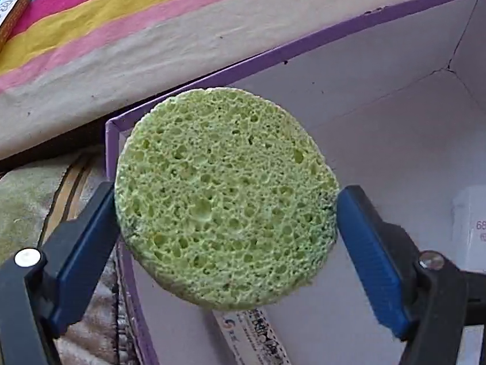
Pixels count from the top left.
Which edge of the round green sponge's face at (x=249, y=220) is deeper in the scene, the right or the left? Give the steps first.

Normal (right, down, forward): [0.25, -0.27, -0.93]
Result: right

